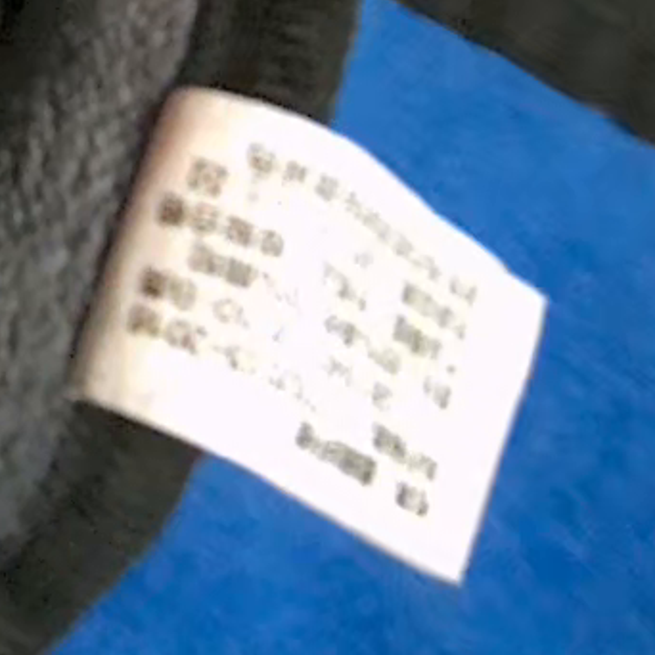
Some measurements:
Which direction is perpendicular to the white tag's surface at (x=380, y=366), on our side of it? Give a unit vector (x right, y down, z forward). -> [0.77, 0.07, -0.63]
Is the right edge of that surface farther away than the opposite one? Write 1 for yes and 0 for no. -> 1
